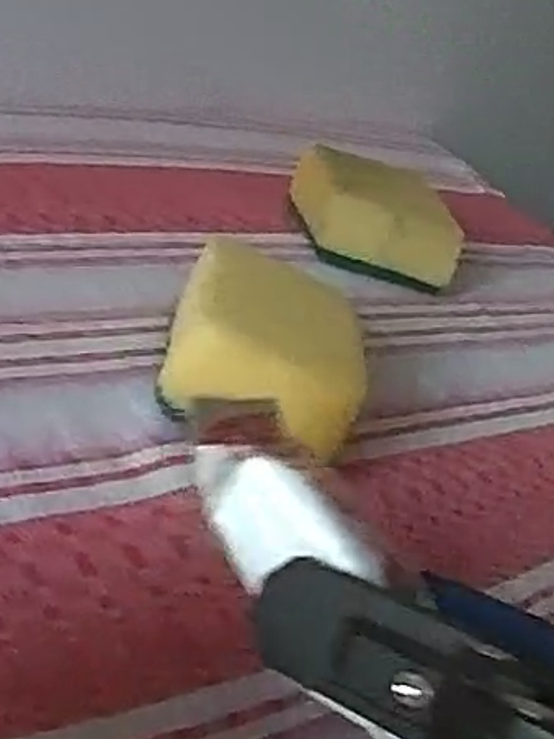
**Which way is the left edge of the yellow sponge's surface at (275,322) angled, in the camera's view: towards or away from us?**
towards

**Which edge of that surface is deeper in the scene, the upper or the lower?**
upper

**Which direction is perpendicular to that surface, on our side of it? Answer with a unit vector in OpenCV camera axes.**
[0.41, -0.78, -0.47]

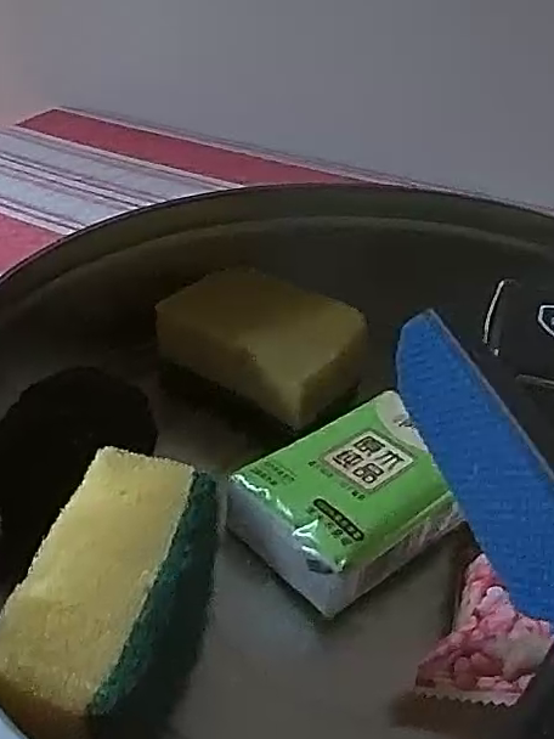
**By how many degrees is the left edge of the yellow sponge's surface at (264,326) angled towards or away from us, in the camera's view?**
7 degrees towards

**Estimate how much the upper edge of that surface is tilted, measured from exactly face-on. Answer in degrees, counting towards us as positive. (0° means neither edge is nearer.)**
-52

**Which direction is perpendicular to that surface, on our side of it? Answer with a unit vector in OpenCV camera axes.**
[0.09, -0.74, -0.66]

